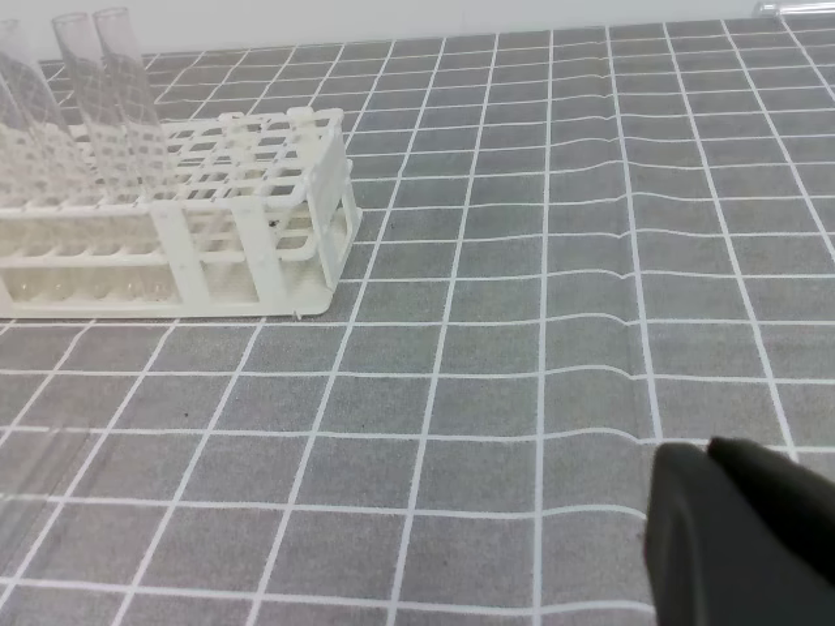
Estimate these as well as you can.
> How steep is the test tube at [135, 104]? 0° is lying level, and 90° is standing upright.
89°
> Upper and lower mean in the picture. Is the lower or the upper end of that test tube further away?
Lower
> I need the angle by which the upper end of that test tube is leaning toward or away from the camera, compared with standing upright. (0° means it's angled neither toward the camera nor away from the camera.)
Away by 1°
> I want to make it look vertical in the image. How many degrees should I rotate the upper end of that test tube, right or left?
Turn it right by 17°
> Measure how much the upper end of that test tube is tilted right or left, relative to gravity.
Right by 1°
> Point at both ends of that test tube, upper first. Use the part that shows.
[105, 9] and [162, 192]
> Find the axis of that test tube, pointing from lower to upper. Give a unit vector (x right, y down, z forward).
(-0.09, -0.82, -0.57)
